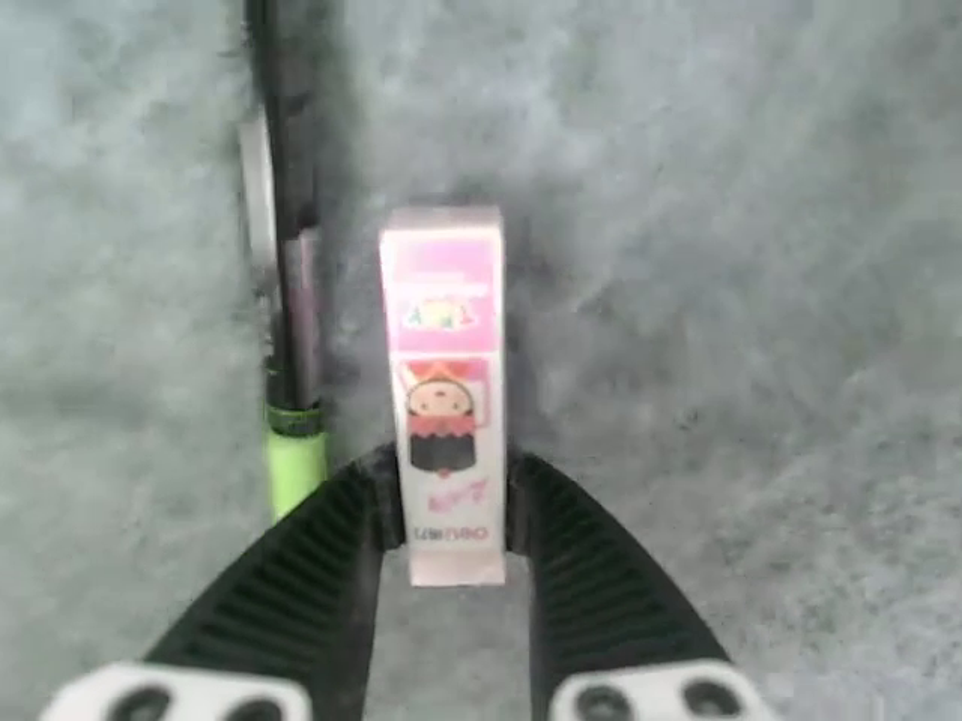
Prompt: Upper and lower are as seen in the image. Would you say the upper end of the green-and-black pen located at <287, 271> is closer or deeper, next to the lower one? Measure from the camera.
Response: closer

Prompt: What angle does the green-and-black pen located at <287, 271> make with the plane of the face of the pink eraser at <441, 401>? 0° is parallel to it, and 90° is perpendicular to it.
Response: 8 degrees

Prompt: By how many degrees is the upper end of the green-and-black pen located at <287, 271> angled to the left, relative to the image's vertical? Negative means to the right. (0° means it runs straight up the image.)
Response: 3

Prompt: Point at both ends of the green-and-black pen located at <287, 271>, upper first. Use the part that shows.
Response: <274, 0> and <298, 516>

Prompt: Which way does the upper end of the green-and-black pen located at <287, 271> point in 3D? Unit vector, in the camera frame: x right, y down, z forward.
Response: x=0.07, y=-0.91, z=-0.41

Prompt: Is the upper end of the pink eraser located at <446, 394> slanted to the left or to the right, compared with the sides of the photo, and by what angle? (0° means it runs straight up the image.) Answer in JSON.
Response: {"direction": "left", "degrees": 4}

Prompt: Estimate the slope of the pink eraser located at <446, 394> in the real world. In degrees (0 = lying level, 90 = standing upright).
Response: 6 degrees

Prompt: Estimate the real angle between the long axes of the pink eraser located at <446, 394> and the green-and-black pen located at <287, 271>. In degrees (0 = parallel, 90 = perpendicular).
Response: 9 degrees

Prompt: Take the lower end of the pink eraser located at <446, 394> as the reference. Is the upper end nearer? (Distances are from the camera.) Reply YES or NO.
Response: YES

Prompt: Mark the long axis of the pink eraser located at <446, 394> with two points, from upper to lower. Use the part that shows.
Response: <434, 207> and <458, 587>

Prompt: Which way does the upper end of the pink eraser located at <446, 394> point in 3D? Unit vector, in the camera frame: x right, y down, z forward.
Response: x=-0.02, y=-0.85, z=-0.53

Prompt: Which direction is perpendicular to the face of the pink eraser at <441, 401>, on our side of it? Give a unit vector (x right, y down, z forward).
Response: x=-0.05, y=0.53, z=-0.85

